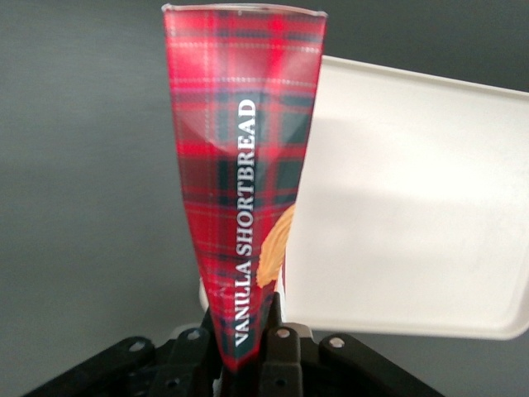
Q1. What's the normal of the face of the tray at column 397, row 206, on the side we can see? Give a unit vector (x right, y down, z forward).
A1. (0.11, 0.19, -0.98)

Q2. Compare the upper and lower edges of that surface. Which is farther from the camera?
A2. Lower

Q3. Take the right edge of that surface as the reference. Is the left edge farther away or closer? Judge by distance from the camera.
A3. Closer

